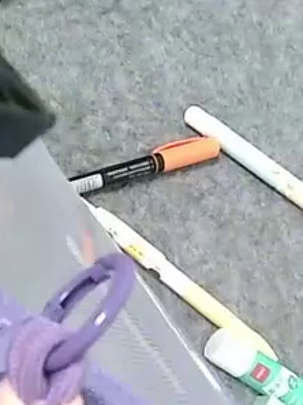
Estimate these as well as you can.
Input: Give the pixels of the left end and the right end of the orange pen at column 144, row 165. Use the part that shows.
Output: column 72, row 188 and column 219, row 141
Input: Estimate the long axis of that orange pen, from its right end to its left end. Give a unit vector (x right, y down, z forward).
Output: [-0.83, 0.27, -0.50]
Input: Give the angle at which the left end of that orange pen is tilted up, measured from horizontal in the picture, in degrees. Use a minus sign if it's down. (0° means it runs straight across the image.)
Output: -18
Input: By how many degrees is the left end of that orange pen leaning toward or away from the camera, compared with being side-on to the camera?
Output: Toward the camera by 30 degrees
